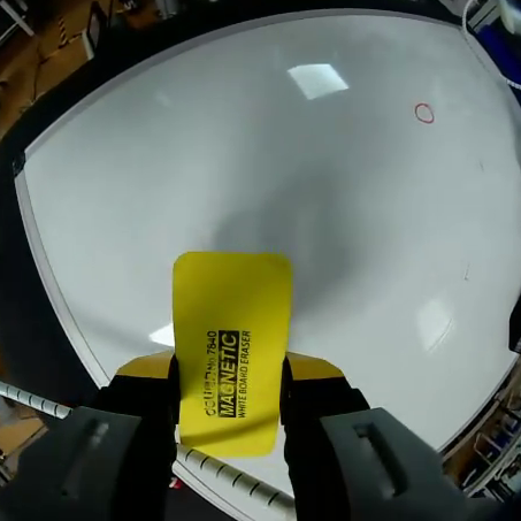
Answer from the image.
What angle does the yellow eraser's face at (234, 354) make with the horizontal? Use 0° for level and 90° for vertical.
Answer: 3 deg
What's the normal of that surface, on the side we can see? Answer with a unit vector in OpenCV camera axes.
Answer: (0.12, -0.01, -0.99)
